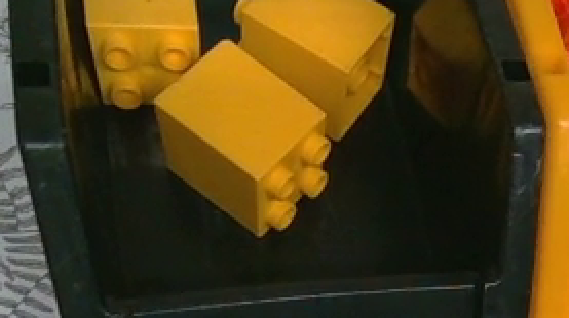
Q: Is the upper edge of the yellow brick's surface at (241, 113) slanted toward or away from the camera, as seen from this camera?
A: away
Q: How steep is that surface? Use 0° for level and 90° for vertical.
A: 5°
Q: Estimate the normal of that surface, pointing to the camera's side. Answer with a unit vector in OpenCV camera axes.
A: (0.00, -0.58, -0.82)
